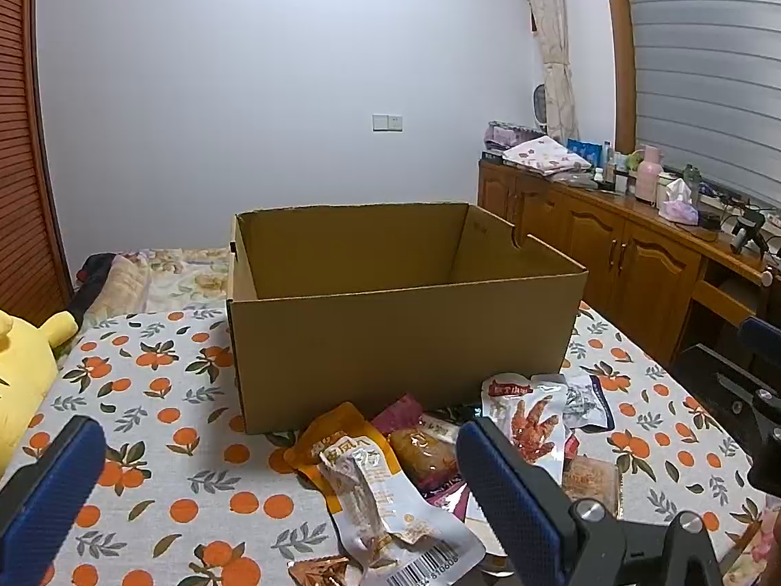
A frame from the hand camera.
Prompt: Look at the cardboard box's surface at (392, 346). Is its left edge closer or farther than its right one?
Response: Closer

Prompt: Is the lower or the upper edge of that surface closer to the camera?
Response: The upper edge

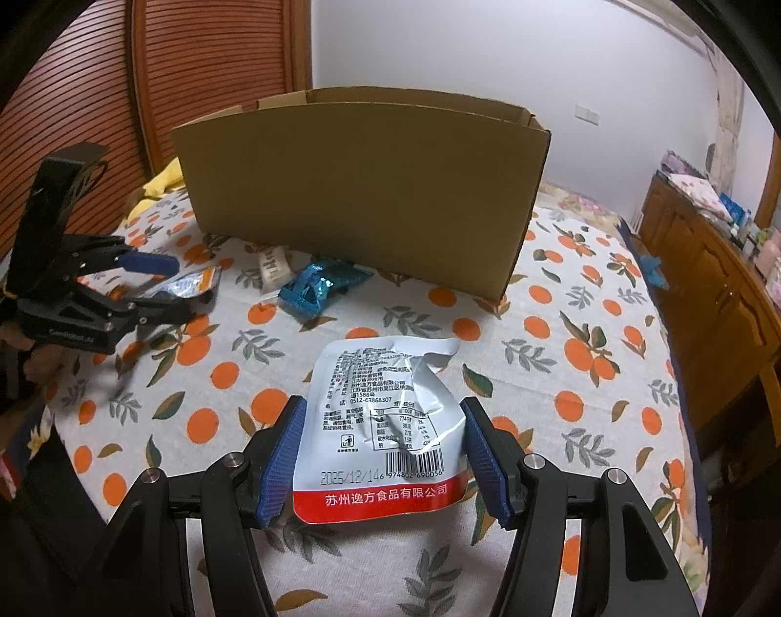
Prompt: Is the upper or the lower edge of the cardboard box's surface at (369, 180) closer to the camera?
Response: The upper edge

